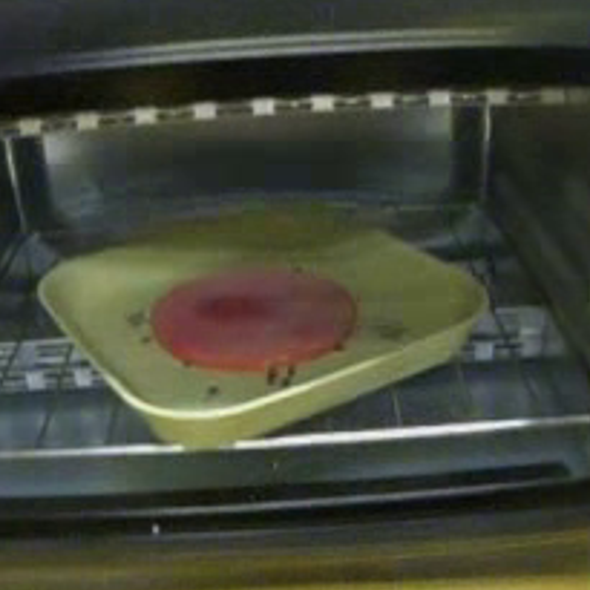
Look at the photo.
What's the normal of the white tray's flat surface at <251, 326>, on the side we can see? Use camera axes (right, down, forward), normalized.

(-0.06, -0.84, -0.53)

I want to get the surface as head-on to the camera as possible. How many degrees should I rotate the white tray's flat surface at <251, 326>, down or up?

turn it 56 degrees down

